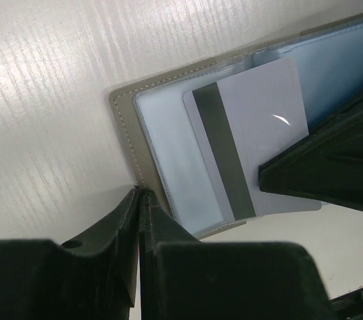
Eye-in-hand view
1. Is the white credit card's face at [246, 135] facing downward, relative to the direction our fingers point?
no
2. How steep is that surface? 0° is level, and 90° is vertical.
14°
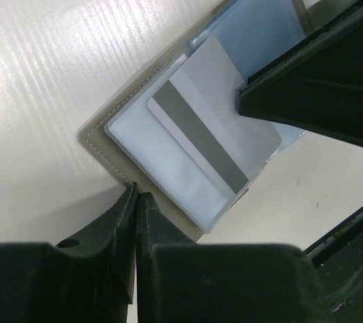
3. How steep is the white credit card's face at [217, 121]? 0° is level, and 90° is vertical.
3°
